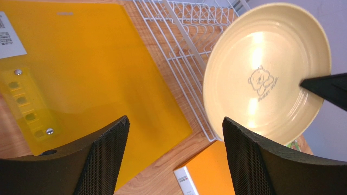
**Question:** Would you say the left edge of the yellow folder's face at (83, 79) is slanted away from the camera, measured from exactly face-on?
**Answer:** No

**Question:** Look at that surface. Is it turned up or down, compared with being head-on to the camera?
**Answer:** Up

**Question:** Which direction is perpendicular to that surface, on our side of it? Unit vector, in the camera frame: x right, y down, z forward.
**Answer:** (0.57, -0.37, -0.73)

